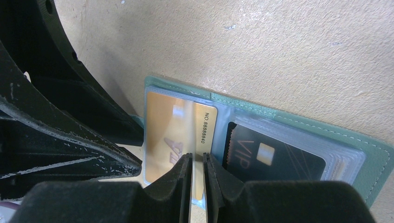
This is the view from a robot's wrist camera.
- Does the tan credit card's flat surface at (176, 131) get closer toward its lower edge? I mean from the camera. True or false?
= false
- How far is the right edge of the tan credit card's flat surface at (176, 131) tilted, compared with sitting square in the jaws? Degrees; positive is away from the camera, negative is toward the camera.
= -24
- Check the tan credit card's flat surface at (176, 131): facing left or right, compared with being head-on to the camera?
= left
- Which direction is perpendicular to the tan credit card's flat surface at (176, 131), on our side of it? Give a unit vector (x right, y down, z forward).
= [-0.41, 0.29, -0.87]
